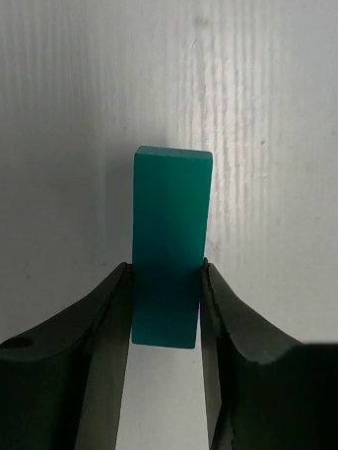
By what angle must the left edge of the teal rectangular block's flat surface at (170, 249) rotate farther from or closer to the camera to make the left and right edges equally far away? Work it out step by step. Normal (right, down, forward): x=-0.03, y=0.32, z=-0.95
Result: turn it 1 deg closer to the camera
